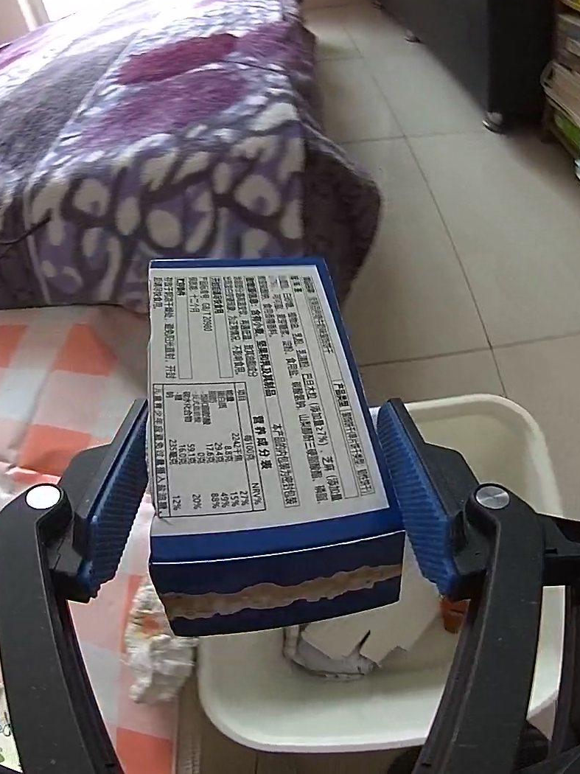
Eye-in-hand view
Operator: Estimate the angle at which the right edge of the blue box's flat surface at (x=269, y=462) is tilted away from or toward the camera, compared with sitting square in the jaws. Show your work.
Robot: Normal (right, down, forward): [0.12, -0.49, -0.86]
Line between the fingertips: [1.00, 0.00, 0.05]
Result: 5 deg away
